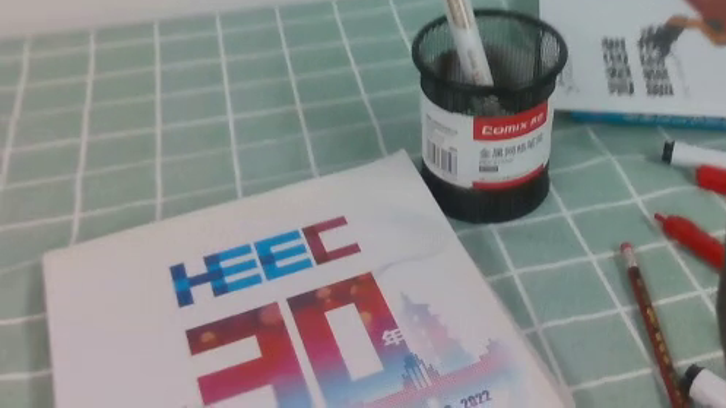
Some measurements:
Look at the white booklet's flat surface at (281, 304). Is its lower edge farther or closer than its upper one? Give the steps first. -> Normal (right, down, forward): [-0.06, -0.76, -0.65]
Result: closer
